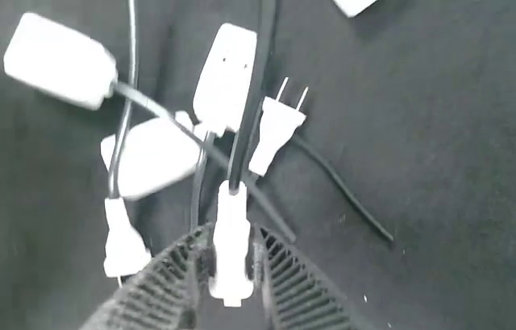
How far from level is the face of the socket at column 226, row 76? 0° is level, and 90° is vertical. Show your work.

Normal (right, down, forward): x=-0.01, y=-0.17, z=-0.99
Up: x=0.05, y=-0.08, z=-1.00
Result: 6°

